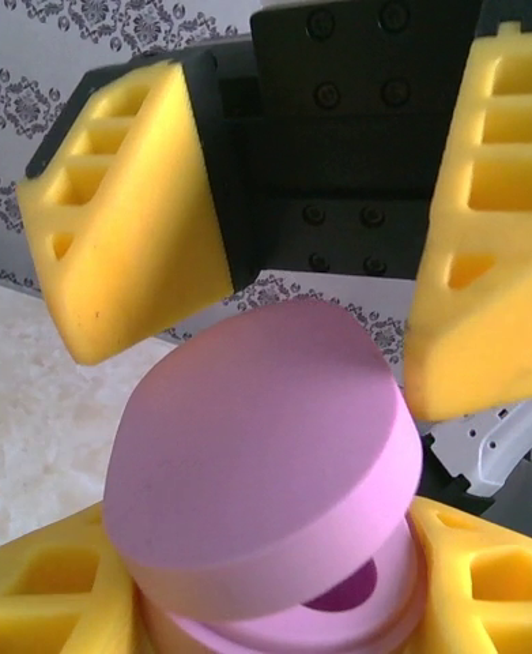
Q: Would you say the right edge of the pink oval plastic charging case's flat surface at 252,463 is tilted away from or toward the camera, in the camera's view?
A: toward
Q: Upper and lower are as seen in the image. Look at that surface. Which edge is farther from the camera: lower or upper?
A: upper
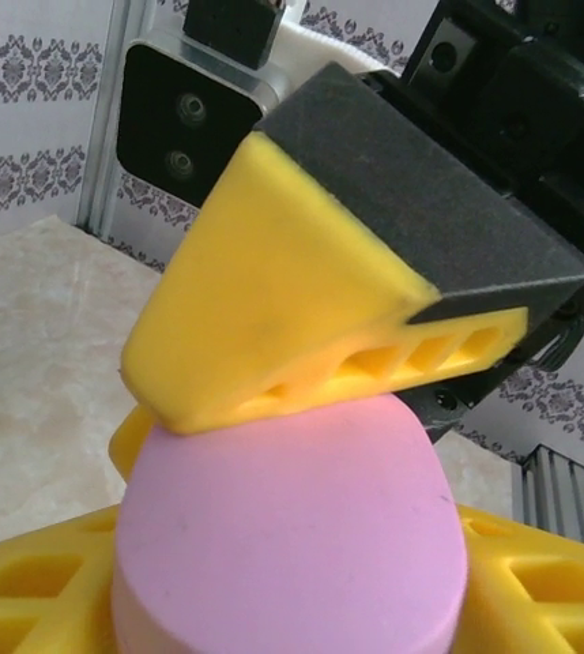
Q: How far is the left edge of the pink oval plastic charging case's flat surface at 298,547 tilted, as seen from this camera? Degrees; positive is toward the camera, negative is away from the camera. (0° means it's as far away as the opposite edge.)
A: 10
